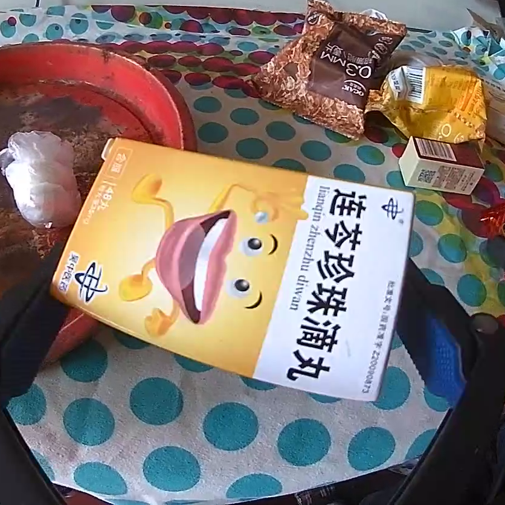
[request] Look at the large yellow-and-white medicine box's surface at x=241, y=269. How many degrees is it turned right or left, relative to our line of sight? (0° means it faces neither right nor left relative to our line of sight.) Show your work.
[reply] Normal (right, down, forward): (-0.11, -0.23, -0.97)
Result: left by 8°
